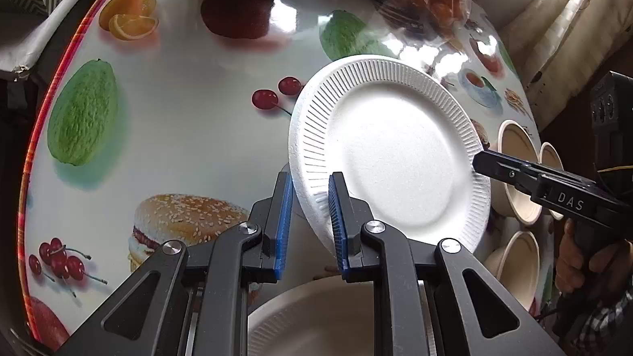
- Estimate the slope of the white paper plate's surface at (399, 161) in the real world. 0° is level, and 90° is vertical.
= 2°
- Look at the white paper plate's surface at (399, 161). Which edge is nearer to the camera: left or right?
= left
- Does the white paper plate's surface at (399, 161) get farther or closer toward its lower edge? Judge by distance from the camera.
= closer
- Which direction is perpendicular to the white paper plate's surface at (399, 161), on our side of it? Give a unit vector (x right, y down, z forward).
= [0.33, -0.17, -0.93]
